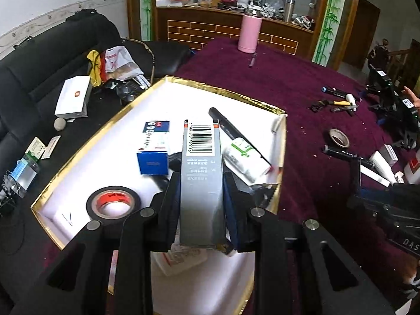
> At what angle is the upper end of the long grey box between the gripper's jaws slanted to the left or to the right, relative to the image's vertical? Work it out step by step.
Ends: upper column 202, row 118; lower column 202, row 250
Result: 0°
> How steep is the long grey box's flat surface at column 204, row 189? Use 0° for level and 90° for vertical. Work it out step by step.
Normal (right, down, forward): [0.05, -0.46, -0.88]
Up: [0.13, -0.60, -0.79]
Result: 11°
